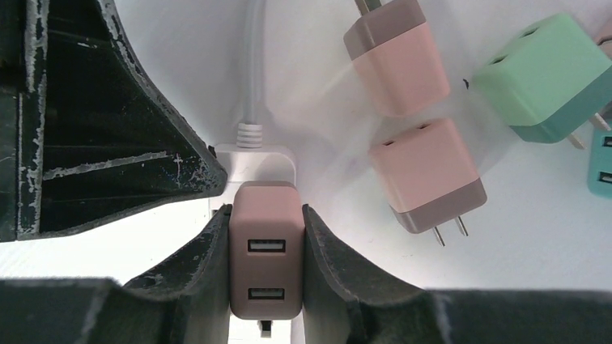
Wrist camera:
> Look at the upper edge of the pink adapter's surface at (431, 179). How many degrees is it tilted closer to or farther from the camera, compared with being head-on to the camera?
10 degrees closer
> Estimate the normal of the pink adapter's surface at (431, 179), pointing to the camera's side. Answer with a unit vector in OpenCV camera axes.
(0.01, 0.15, -0.99)
